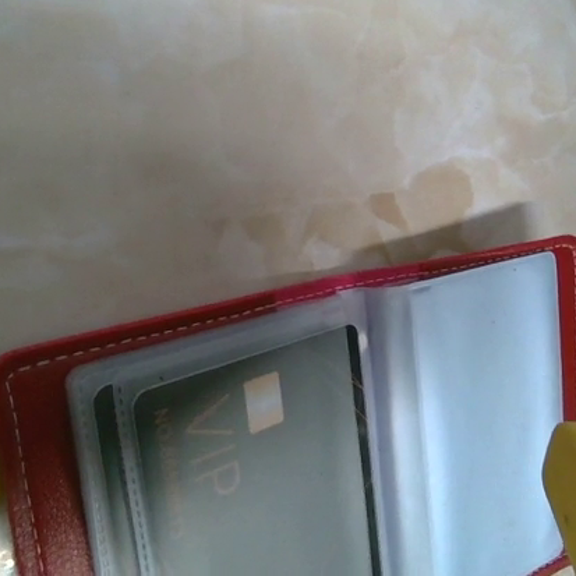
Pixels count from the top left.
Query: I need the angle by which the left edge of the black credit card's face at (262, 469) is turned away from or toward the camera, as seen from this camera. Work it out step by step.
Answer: Normal (right, down, forward): [0.56, 0.11, -0.82]
Result: Toward the camera by 34°
